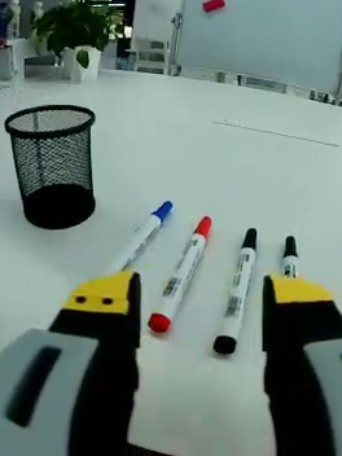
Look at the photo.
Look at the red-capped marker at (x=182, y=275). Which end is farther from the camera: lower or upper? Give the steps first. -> Ends: upper (x=209, y=217); lower (x=155, y=332)
Axis, lower to upper (right, down, forward): (0.36, -0.58, 0.73)
Result: Upper.
